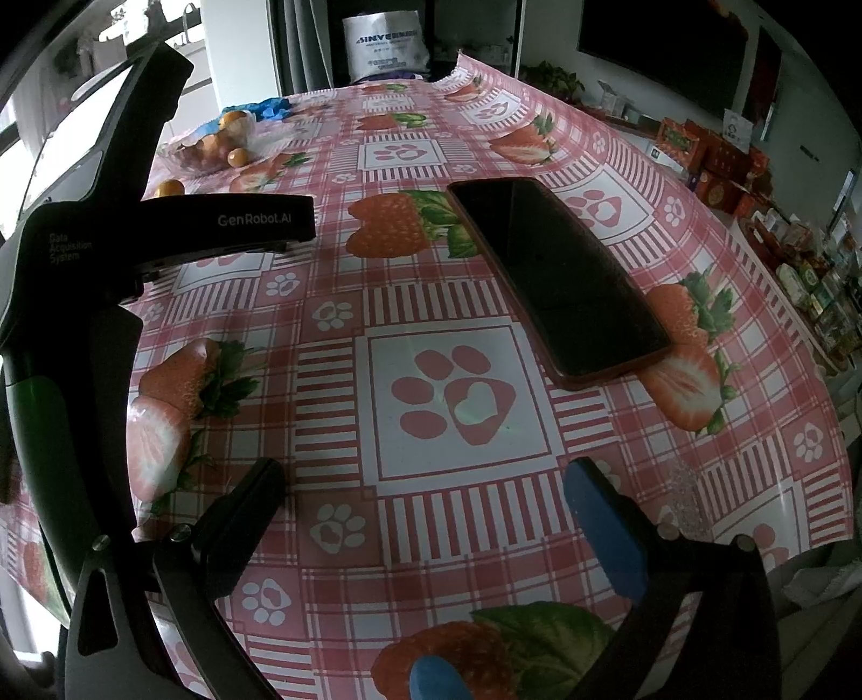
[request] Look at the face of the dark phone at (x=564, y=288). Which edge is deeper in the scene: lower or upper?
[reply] upper
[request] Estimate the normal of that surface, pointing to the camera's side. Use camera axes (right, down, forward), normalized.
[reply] [-0.05, -0.55, -0.83]
